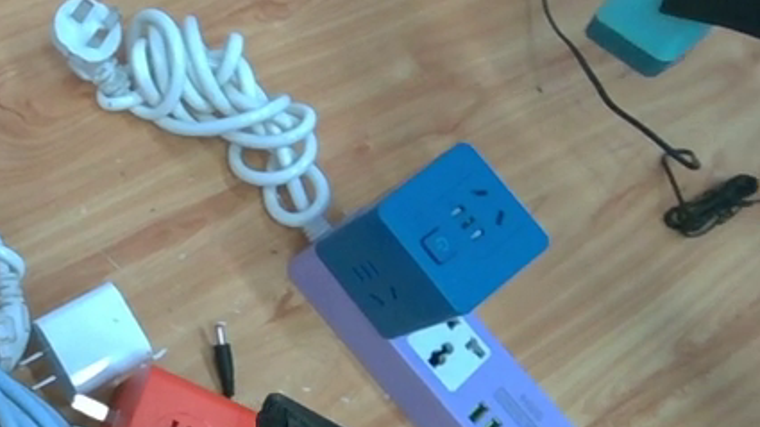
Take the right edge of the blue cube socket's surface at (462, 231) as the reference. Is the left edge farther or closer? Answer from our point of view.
closer

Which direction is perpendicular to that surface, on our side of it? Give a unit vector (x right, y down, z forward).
x=0.49, y=-0.33, z=-0.81

